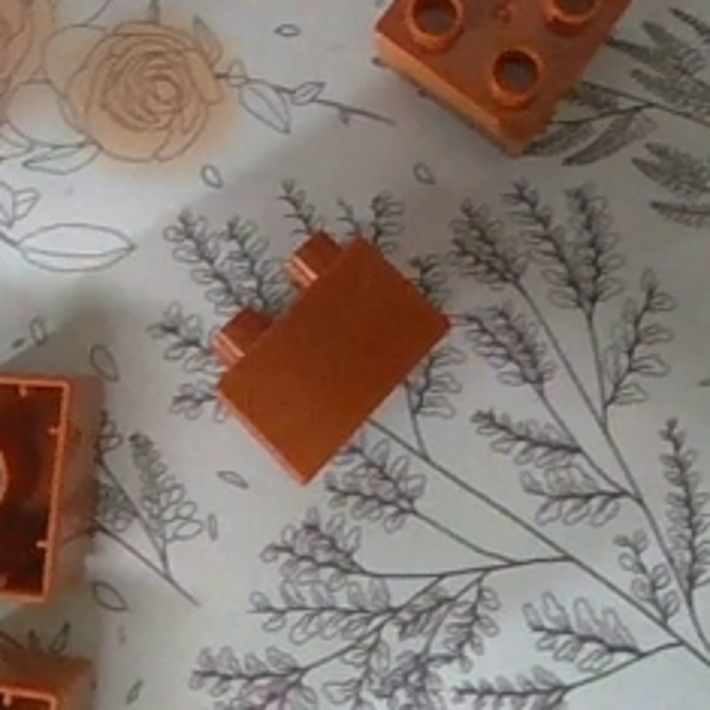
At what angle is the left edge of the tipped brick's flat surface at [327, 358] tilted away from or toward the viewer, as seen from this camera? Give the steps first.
Normal (right, down, forward): [-0.03, -0.01, -1.00]
Result: 3 degrees away
